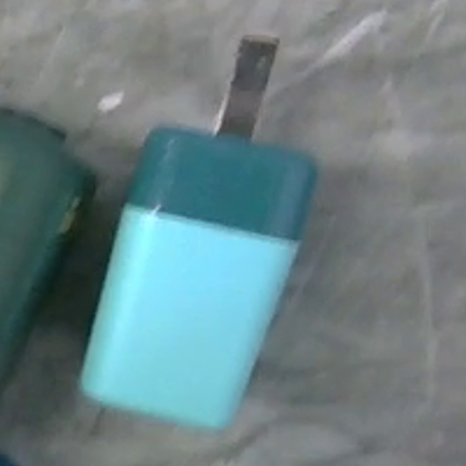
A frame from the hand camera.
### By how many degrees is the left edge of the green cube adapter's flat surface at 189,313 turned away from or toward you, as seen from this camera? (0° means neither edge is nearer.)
toward by 3°

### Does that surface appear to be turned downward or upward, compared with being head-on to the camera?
down

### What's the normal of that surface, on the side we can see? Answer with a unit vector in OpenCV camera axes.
x=0.08, y=0.09, z=-0.99

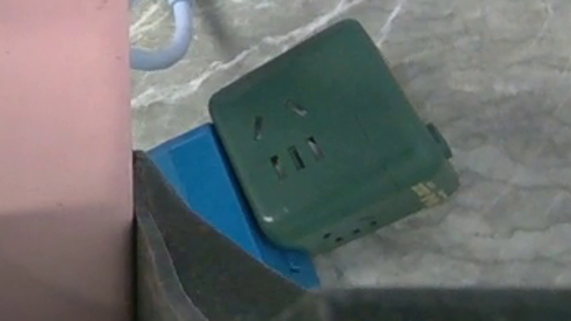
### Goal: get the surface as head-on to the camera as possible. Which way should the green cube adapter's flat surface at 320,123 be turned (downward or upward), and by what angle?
turn it down by 12°

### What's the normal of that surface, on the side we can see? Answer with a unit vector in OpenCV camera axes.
x=-0.26, y=-0.16, z=-0.95

